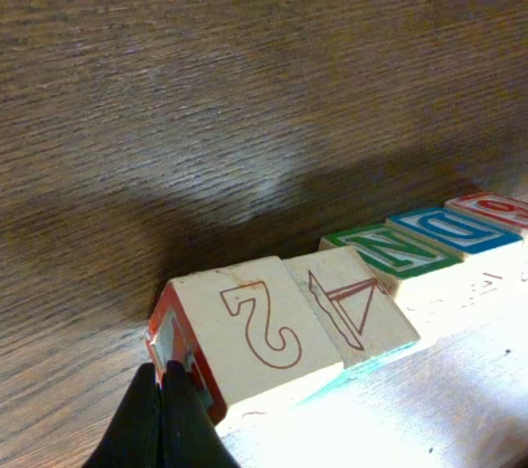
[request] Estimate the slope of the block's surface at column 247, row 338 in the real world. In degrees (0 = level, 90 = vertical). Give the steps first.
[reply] Normal (right, down, forward): [0.33, -0.63, -0.71]
Up: [0.61, 0.39, -0.69]
Result: 63°.
